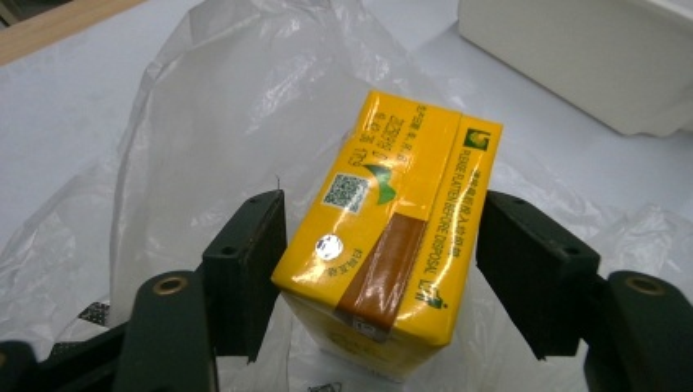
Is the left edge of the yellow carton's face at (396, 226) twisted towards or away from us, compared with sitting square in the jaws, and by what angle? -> away from us by 2 degrees
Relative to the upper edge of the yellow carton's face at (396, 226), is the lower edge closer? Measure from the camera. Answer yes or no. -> yes
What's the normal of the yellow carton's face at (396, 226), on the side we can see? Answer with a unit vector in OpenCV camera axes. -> (-0.04, -0.49, -0.87)
